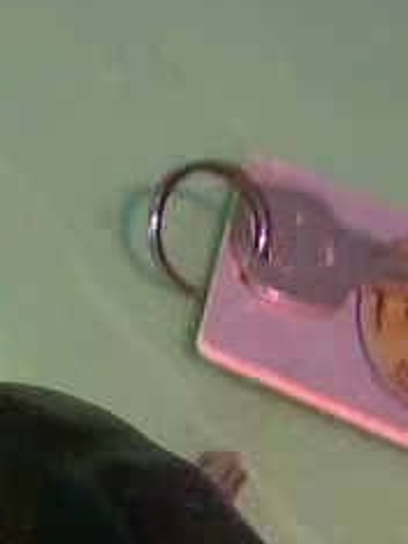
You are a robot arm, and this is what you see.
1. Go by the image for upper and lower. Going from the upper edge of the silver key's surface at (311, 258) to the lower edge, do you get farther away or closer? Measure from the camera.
closer
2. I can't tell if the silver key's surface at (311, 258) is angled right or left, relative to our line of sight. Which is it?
right
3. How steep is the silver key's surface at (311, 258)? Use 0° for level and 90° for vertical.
1 degree
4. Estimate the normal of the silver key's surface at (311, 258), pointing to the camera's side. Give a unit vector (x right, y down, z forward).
x=0.40, y=-0.58, z=-0.71
